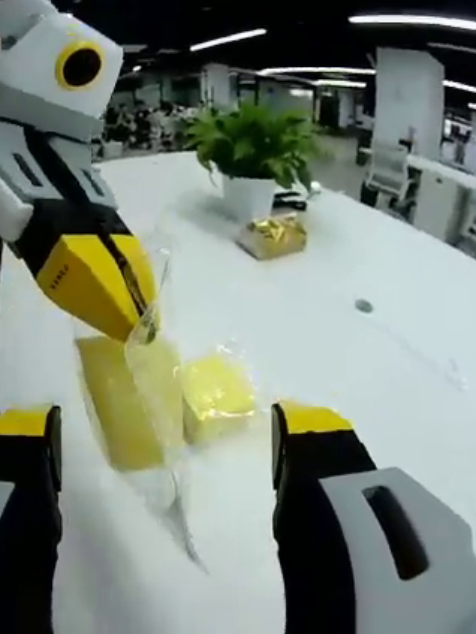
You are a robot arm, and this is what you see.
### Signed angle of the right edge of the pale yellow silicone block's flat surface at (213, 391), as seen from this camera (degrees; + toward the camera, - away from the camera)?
-5

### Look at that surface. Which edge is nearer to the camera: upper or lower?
Lower

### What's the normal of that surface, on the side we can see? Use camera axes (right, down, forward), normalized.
(0.10, -0.79, -0.60)

